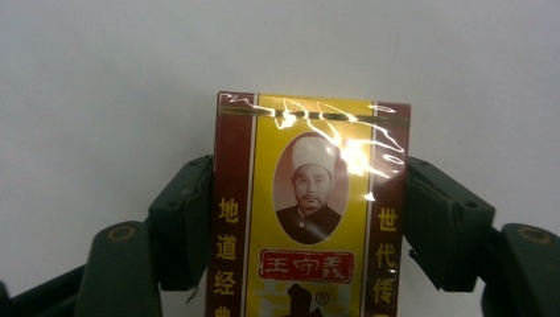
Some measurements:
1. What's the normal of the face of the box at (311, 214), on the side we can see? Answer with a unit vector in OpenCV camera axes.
(-0.01, 0.05, -1.00)
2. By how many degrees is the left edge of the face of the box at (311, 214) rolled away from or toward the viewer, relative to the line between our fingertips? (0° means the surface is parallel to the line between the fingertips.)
1° away
